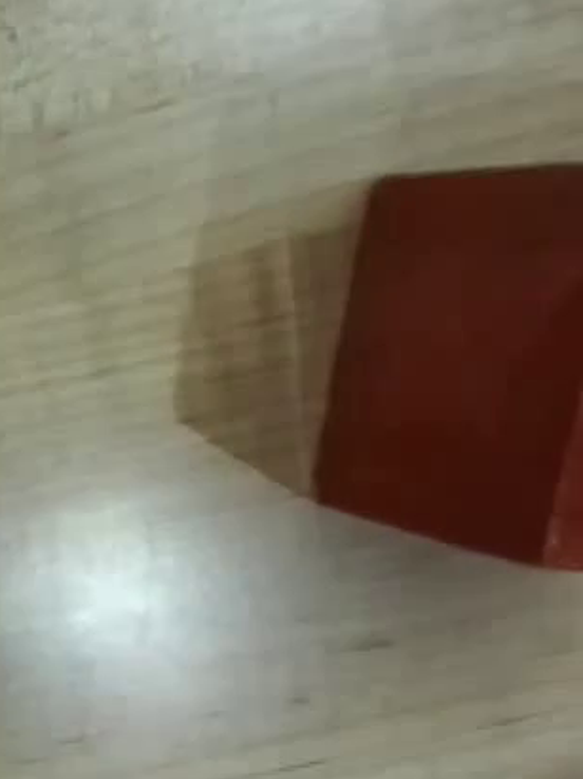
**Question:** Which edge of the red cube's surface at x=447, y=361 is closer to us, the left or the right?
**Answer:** The right edge

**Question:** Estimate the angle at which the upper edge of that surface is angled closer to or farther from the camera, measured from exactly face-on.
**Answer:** 7 degrees farther from the camera

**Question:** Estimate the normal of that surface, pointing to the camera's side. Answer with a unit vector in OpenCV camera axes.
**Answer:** (-0.86, -0.06, -0.50)

